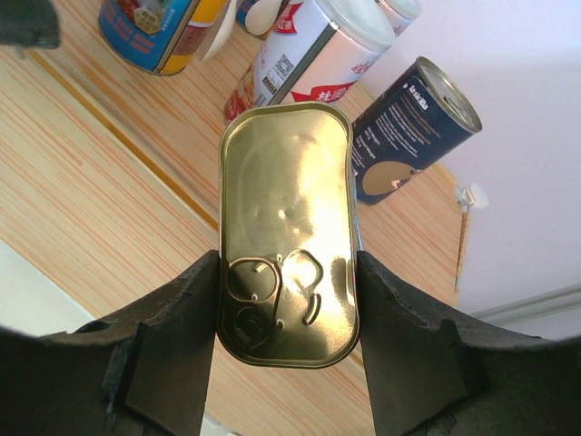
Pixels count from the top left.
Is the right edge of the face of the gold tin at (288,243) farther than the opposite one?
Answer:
No
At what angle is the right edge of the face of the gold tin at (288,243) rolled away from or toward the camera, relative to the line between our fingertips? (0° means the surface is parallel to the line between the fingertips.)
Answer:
10° toward
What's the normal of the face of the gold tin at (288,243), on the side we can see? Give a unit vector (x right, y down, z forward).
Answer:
[-0.17, -0.20, -0.97]
